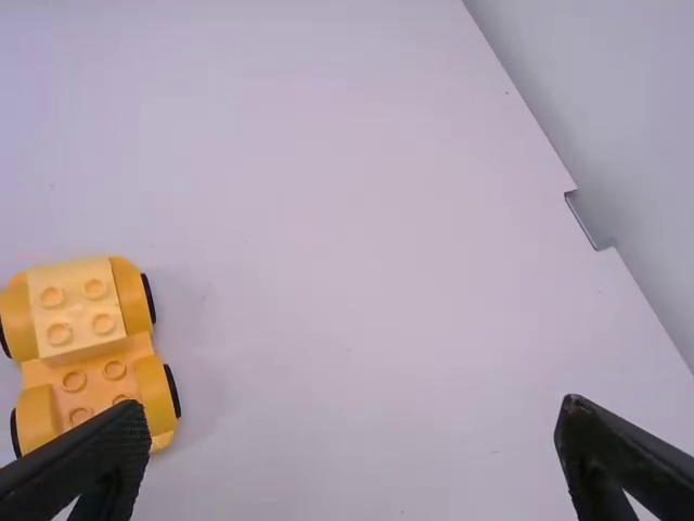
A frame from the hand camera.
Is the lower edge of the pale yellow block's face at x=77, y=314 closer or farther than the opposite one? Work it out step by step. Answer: Normal (right, down, forward): (0.39, -0.37, -0.84)
Result: closer
